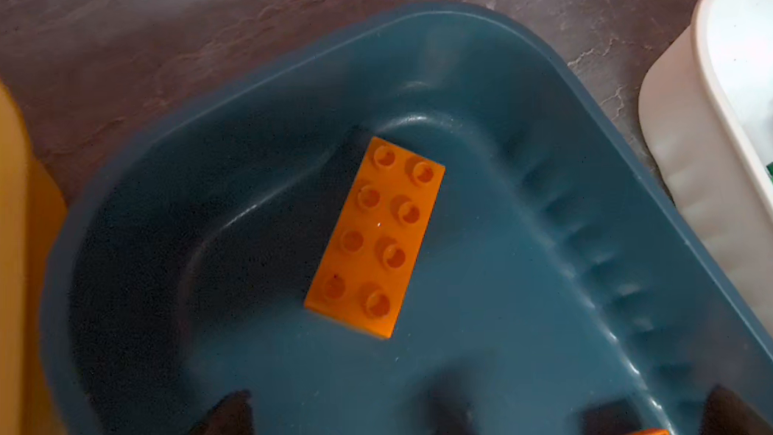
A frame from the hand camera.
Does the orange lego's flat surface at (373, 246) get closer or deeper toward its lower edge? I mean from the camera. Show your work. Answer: Normal (right, down, forward): [0.15, -0.24, -0.96]
Result: Closer
